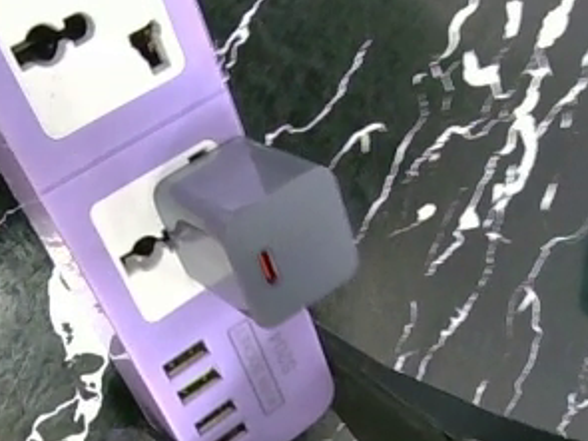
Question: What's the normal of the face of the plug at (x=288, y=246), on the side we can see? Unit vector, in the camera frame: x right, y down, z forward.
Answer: [0.49, 0.27, -0.83]

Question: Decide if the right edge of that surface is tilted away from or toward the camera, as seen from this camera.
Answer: Away

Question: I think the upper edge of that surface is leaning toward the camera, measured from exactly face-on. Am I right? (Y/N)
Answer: Y

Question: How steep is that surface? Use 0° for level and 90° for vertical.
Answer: 2°

